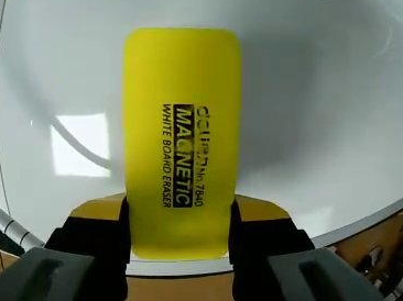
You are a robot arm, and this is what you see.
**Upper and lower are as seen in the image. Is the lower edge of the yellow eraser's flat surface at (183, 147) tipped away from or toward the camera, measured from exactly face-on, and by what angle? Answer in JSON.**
{"direction": "away", "degrees": 13}

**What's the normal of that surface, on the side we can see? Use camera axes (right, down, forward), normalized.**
[0.13, 0.24, -0.96]

